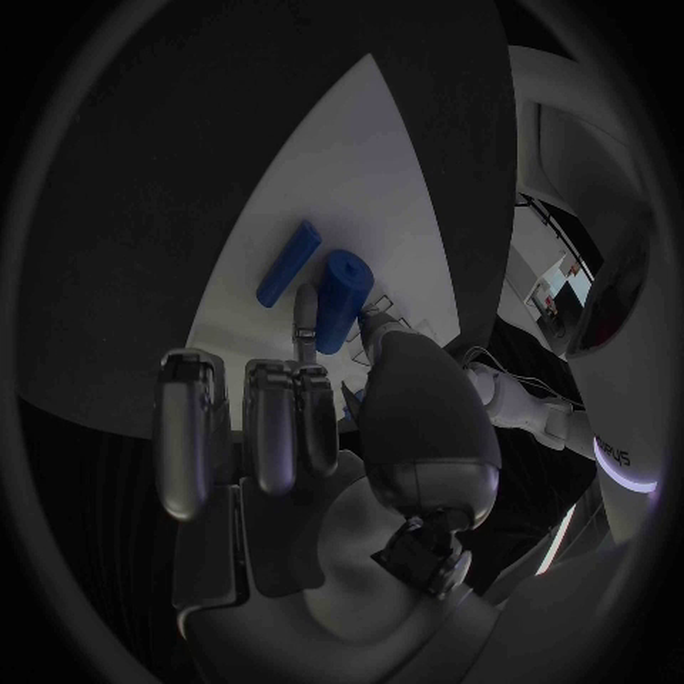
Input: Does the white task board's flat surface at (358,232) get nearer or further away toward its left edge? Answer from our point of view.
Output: nearer
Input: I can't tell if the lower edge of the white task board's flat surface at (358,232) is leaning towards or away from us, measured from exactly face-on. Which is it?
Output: away
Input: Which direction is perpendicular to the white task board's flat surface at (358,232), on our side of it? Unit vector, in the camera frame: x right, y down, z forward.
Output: x=0.32, y=0.81, z=-0.49
